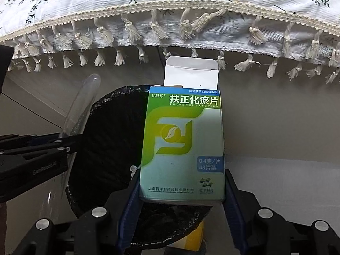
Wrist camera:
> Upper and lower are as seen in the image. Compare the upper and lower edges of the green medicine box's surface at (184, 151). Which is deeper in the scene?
Upper.
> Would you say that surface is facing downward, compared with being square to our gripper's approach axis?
Nope.
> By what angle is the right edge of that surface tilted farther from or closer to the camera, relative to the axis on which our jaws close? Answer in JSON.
{"direction": "farther", "degrees": 1}
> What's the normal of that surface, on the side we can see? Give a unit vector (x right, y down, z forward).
(-0.05, -0.44, -0.90)
